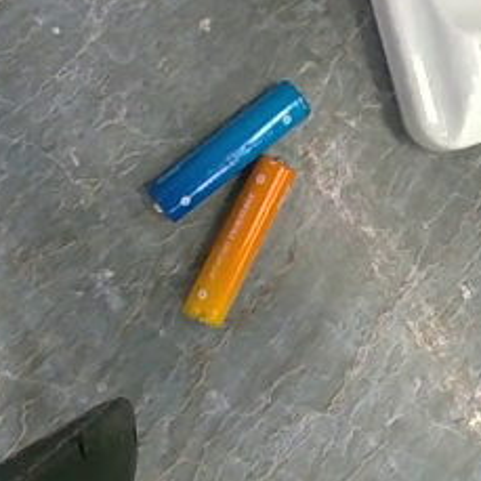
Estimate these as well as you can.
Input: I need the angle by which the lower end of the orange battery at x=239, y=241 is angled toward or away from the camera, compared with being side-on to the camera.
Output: away from the camera by 1°
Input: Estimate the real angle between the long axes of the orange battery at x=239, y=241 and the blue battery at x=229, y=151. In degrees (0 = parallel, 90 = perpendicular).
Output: 24°
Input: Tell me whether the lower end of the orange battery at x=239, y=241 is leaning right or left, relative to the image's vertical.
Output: left
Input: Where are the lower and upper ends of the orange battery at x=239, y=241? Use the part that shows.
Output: x=200, y=321 and x=279, y=161
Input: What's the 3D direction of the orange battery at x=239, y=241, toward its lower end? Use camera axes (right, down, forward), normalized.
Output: [-0.44, 0.90, 0.01]
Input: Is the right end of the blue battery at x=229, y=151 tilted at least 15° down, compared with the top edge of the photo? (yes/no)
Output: no
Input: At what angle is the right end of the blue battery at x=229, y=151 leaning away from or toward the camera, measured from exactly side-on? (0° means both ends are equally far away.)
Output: away from the camera by 7°
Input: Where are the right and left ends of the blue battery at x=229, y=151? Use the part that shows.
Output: x=301, y=92 and x=157, y=209
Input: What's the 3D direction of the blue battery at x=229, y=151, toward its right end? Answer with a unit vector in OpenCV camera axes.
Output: [0.76, -0.64, 0.07]
